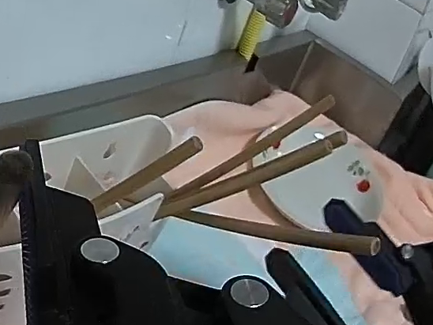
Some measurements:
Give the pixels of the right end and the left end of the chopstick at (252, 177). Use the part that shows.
(347, 136) and (155, 212)
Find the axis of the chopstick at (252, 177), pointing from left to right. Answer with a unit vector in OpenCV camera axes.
(0.72, -0.29, -0.63)
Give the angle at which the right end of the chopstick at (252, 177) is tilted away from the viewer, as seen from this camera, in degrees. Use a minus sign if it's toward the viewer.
-38
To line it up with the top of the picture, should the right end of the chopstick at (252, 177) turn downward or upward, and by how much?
Turn it 22 deg down
